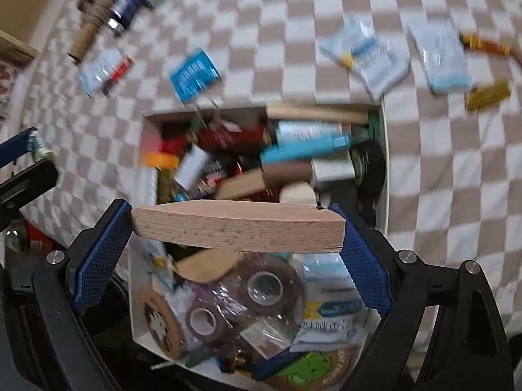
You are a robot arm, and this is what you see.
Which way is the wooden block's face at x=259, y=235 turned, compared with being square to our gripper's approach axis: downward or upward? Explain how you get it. Normal (right, down, forward): (-0.03, 0.31, -0.95)
Fingers: (-0.10, -0.48, 0.87)
Result: Upward
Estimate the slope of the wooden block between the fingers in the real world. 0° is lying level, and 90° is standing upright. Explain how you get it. Ends: right x=344, y=227; left x=131, y=217
Axis, left to right (right, down, forward): (1.00, 0.03, -0.02)
Up: (-0.32, -0.08, -0.94)
Result: 18 deg
